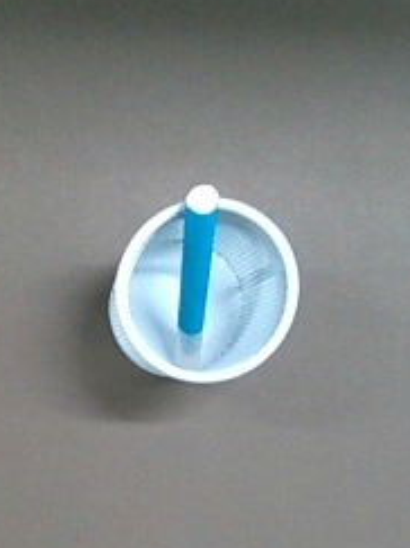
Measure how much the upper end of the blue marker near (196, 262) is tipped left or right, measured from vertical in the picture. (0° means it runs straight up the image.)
5° right
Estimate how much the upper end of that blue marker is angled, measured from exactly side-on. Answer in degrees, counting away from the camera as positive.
-51
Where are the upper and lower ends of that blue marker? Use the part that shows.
(203, 185) and (189, 334)
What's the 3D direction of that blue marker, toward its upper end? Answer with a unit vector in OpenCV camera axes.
[0.05, -0.62, -0.78]
